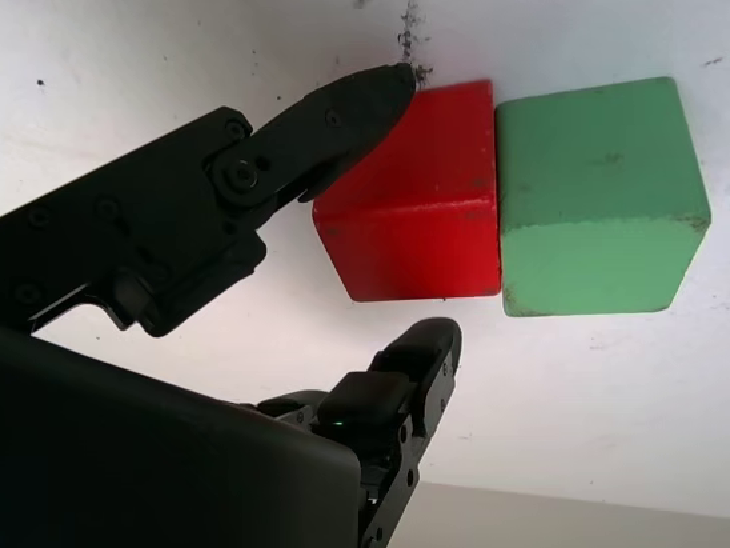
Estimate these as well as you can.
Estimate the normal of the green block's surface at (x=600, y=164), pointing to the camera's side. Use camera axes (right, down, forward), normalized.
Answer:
x=-0.23, y=-0.55, z=-0.80
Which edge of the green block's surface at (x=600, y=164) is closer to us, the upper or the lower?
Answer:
the lower edge
